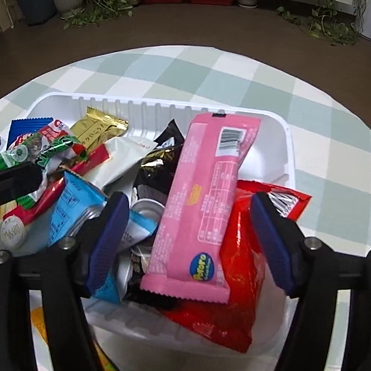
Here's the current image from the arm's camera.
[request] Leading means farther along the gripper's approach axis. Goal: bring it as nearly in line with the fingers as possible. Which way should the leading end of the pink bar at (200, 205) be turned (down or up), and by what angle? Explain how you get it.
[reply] Ends: upper (222, 108); lower (176, 300)
Axis, lower to upper (right, down, forward): [0.24, -0.92, 0.31]
Fingers: [0.01, -0.45, 0.89]
Result: Turn it down by 45 degrees.
